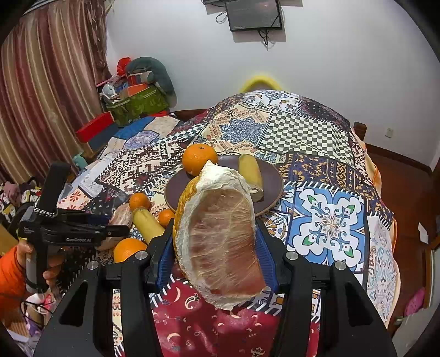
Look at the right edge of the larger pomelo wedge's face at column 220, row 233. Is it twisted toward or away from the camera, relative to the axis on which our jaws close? Away from the camera.
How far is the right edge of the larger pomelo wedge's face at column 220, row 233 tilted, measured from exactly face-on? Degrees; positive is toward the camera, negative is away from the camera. -18
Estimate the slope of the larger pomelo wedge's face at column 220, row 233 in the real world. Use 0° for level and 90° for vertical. 50 degrees.
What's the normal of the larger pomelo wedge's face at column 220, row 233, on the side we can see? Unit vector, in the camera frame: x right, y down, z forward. x=0.30, y=-0.04, z=-0.95
